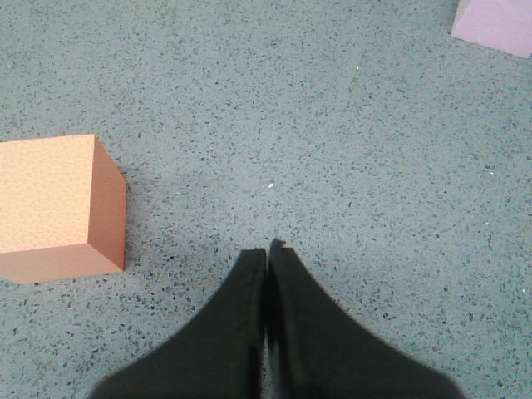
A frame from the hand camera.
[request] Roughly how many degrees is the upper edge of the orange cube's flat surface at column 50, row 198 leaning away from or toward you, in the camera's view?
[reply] 26 degrees away from me
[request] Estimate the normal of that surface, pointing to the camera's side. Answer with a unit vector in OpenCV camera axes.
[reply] (0.05, -0.39, -0.92)
